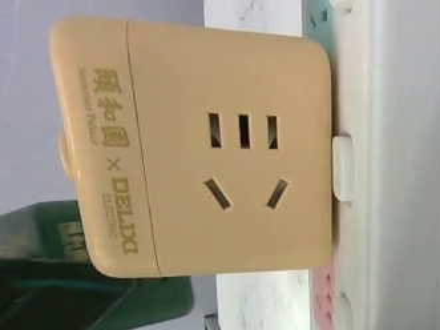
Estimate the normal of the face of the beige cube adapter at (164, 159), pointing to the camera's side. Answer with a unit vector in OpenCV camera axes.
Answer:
(-0.03, 0.08, -1.00)
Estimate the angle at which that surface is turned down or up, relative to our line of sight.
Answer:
5 degrees down
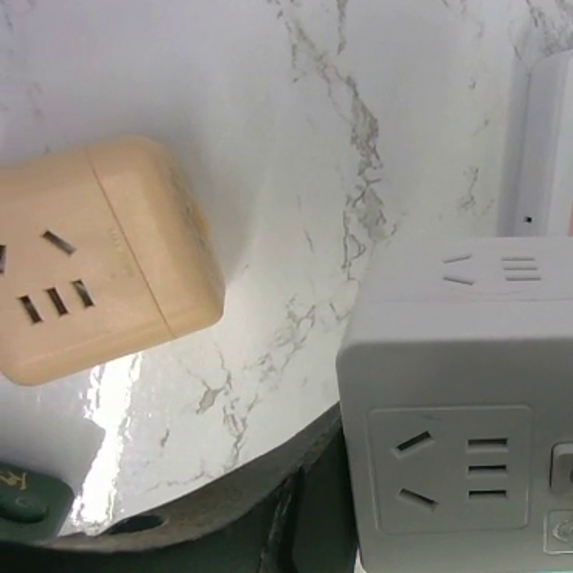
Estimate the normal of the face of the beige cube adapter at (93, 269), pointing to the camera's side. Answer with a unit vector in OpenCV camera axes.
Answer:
(0.08, 0.17, -0.98)
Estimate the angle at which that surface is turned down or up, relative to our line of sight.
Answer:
9 degrees down
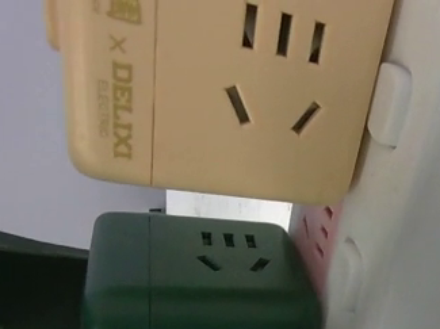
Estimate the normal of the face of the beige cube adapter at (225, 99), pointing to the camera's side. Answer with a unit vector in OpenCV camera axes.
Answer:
(-0.01, 0.33, -0.95)
